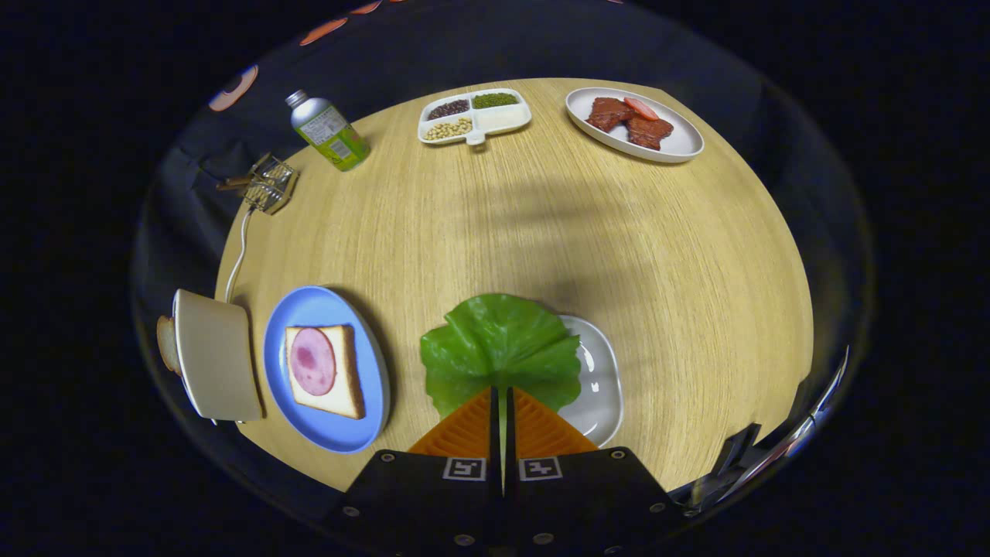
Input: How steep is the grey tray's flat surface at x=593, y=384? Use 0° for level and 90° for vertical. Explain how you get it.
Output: Normal (right, down, forward): (-0.21, -0.24, -0.95)
Up: (-0.20, -0.25, -0.95)
Result: 1°
